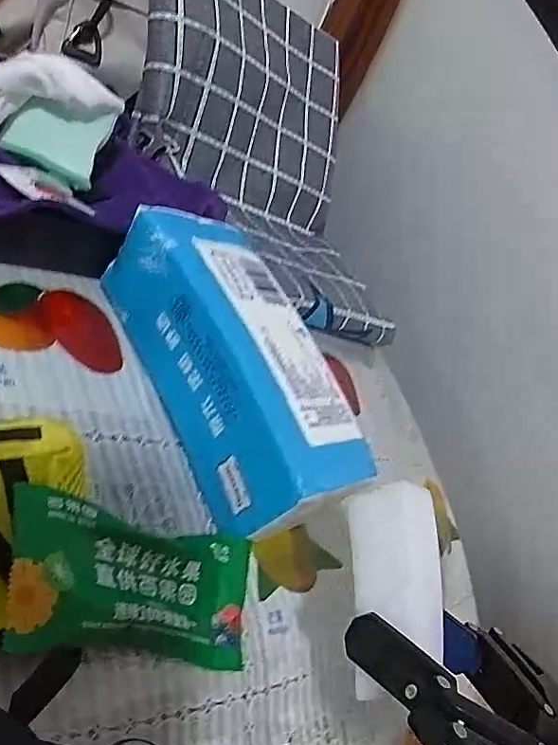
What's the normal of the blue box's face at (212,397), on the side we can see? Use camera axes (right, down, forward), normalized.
x=-0.59, y=0.05, z=-0.81
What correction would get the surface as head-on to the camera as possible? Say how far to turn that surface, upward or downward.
turn it upward by 6°
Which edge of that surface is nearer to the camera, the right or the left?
the right edge
